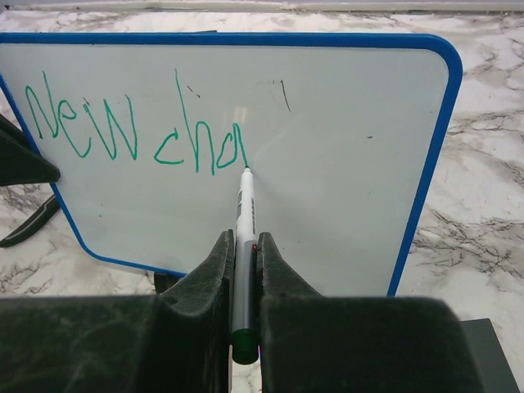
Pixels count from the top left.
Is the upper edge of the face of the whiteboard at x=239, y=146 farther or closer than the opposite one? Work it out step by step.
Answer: Normal (right, down, forward): [-0.25, 0.59, -0.77]
Result: closer
